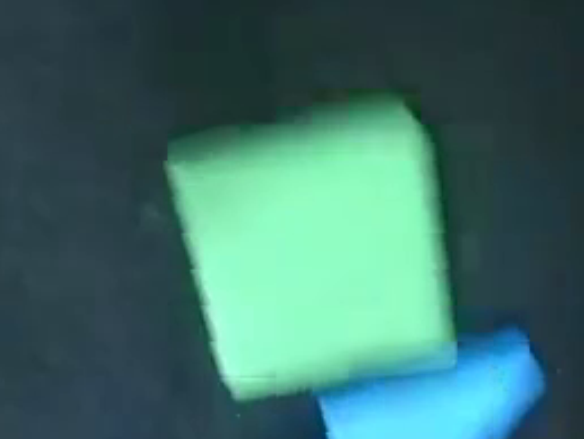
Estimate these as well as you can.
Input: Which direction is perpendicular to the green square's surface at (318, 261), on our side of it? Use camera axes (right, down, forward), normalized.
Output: x=0.11, y=0.34, z=-0.94
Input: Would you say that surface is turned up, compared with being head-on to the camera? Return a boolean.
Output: False
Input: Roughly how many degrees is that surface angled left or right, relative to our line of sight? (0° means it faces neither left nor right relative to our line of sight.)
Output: 8° right
